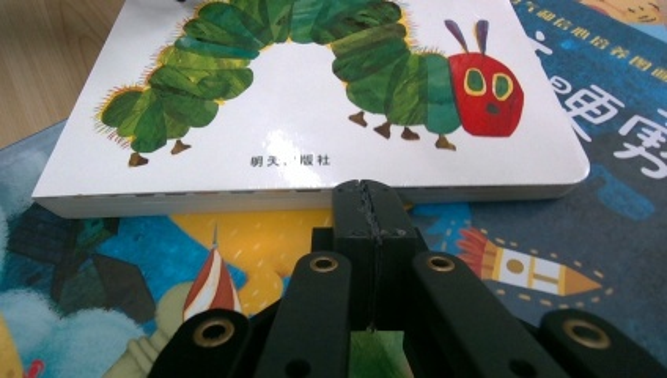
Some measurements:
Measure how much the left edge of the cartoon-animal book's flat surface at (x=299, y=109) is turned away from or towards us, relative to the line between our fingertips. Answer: 1 deg away
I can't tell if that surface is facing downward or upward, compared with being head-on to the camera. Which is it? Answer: up
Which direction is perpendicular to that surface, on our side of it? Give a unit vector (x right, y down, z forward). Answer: [-0.01, -0.49, -0.87]
